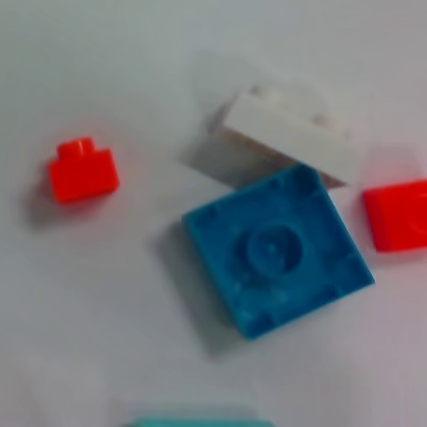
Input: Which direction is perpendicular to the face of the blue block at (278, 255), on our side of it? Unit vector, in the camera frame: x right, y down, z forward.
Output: x=0.11, y=0.03, z=-0.99
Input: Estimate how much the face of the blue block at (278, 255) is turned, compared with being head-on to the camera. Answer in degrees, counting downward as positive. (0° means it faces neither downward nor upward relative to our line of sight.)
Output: 4
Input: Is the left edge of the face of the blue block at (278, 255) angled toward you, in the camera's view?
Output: yes
